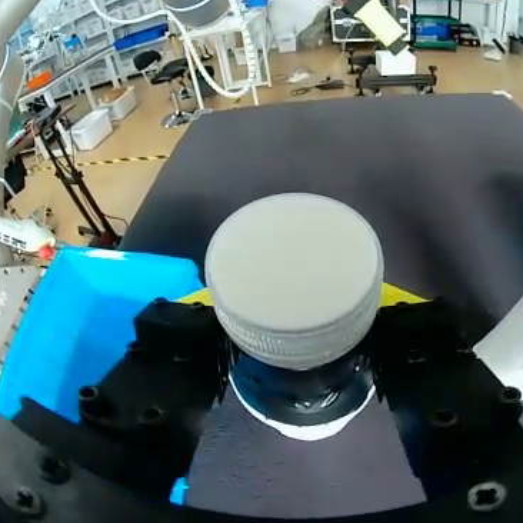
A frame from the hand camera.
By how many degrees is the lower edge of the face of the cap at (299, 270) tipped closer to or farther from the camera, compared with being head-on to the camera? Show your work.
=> Normal (right, down, forward): [-0.12, -0.42, -0.90]
Result: closer by 23 deg
